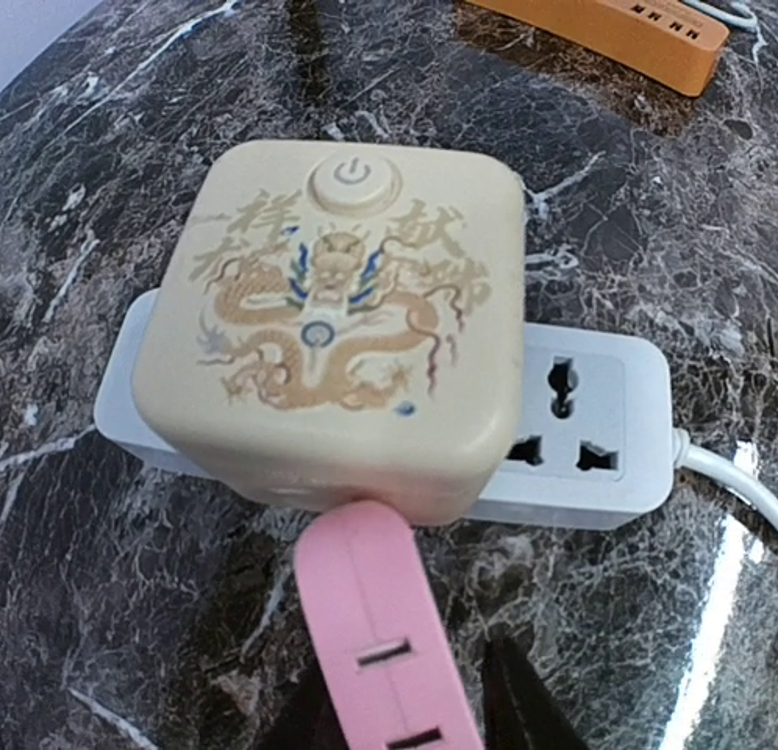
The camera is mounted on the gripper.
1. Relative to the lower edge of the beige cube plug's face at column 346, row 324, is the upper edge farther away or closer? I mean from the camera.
Farther away.
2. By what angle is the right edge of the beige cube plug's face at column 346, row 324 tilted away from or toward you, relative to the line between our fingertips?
Away by 1 deg.
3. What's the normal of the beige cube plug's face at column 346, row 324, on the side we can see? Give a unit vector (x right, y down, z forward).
x=-0.04, y=-0.37, z=-0.93
